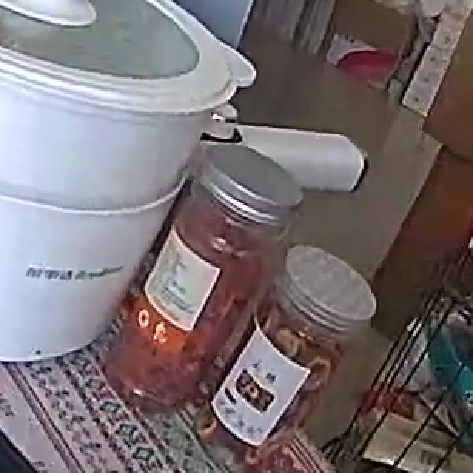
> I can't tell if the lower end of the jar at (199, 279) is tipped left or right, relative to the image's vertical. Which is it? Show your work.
Ends: lower (132, 401); upper (260, 153)
Result: Left.
